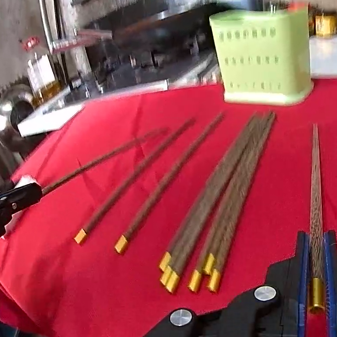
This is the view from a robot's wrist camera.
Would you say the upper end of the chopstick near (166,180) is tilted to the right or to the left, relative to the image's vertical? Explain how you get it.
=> Ends: upper (222,113); lower (117,252)
Result: to the right
